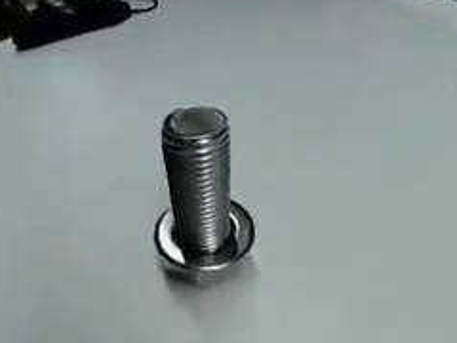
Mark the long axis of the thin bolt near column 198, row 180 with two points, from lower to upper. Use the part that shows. column 206, row 254 and column 191, row 108
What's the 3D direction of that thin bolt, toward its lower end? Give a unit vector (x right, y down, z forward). (0.01, 0.76, 0.65)
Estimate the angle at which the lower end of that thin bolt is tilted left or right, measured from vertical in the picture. 6° right
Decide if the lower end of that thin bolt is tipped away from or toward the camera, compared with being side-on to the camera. away
